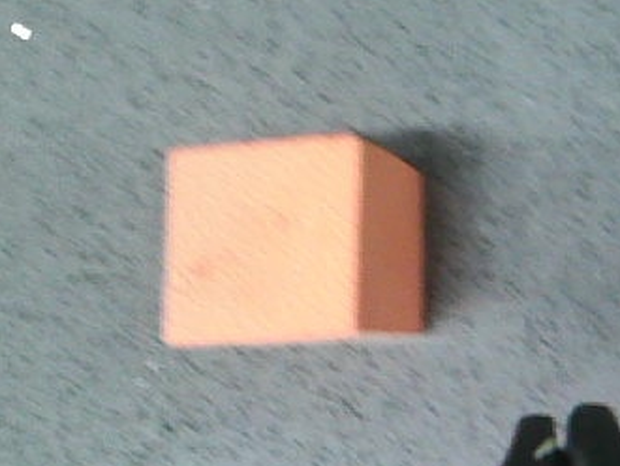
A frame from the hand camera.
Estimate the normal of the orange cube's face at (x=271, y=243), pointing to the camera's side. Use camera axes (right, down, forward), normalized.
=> [-0.40, -0.15, -0.91]
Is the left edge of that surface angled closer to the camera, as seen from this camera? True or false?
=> false
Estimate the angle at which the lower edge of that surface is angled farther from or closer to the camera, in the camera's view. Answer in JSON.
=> {"direction": "closer", "degrees": 9}
